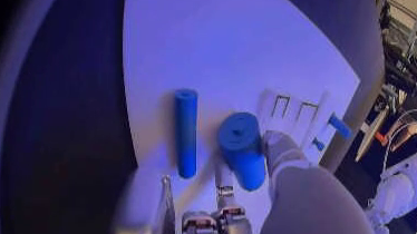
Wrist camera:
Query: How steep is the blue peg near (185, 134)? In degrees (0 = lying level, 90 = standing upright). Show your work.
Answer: Ends: upper (187, 89); lower (186, 178)
Axis, lower to upper (right, down, forward): (0.11, -0.88, -0.45)
Up: (0.43, 0.40, -0.81)
Result: 3°
